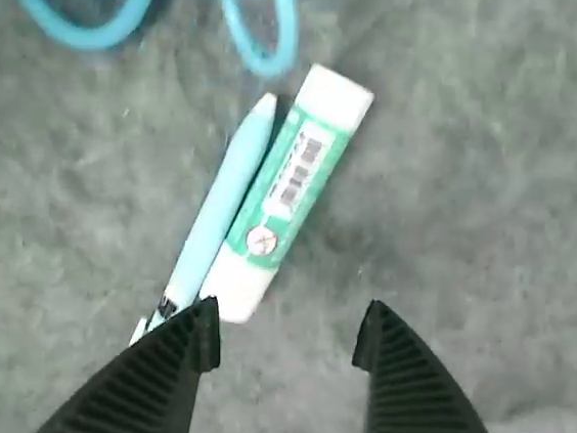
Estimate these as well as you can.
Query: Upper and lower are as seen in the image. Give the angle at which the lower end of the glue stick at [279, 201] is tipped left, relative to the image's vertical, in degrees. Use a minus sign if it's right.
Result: 27
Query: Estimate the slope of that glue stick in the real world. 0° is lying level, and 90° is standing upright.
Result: 1°
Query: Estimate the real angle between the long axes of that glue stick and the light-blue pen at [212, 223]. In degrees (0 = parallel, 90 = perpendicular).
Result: 0°
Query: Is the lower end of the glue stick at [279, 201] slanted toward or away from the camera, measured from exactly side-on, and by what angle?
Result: 13° away
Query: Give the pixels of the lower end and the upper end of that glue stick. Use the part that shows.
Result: [218, 317] and [343, 77]
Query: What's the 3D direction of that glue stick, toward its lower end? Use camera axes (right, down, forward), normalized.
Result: (-0.46, 0.86, 0.22)
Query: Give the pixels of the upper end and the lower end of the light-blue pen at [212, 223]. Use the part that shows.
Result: [272, 94] and [150, 353]
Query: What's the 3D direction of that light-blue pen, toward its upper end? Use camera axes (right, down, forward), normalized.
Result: (0.45, -0.86, -0.23)
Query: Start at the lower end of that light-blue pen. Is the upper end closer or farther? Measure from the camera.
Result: closer
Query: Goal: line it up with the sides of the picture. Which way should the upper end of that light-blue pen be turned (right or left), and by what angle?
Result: turn it 25° left
